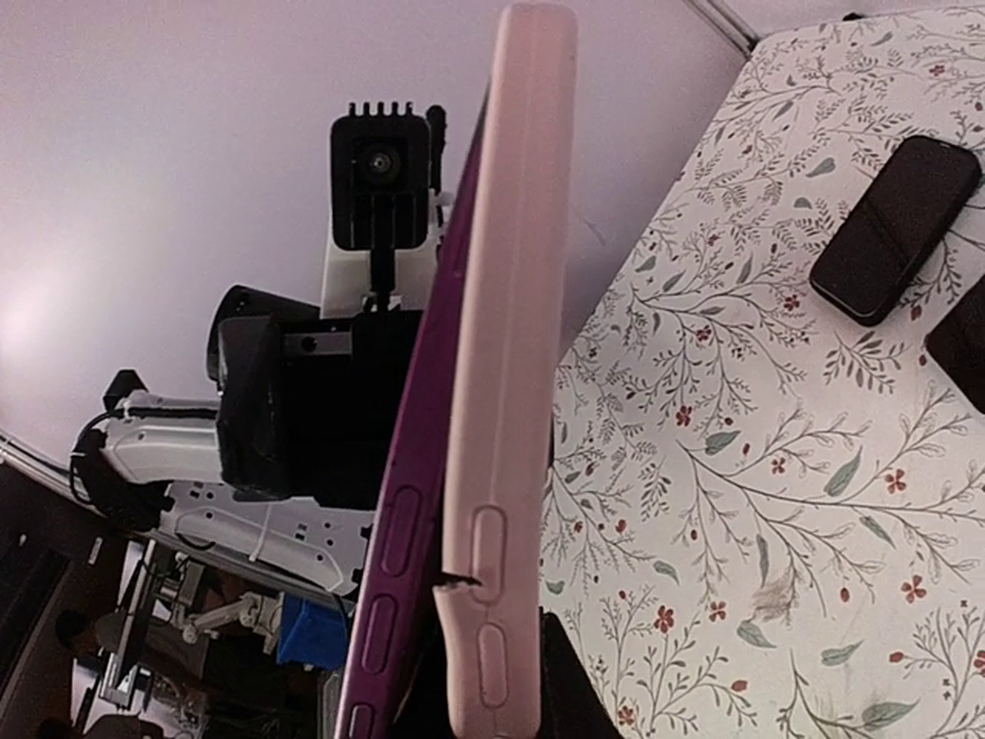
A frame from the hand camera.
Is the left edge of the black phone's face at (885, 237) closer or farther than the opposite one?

Farther

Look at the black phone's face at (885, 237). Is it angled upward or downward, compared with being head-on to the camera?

Upward

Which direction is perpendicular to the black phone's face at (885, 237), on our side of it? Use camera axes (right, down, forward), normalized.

(-0.82, -0.42, -0.39)

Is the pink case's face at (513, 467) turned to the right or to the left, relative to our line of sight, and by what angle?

To the right by 12 degrees

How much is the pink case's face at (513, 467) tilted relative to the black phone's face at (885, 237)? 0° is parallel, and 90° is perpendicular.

73 degrees

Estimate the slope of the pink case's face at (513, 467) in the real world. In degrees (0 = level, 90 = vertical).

75 degrees

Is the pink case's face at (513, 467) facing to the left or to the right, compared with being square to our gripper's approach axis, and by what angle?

To the right by 12 degrees

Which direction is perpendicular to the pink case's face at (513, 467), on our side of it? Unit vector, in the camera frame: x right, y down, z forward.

(0.16, -0.10, -0.98)

